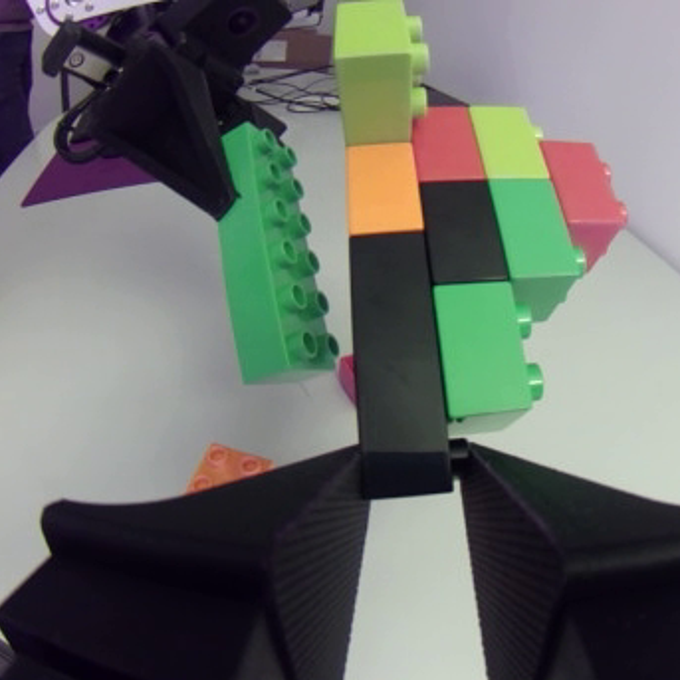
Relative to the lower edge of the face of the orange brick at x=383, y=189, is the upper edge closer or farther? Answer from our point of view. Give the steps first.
Normal (right, down, forward): x=-0.15, y=-0.33, z=-0.93
Result: Farther.
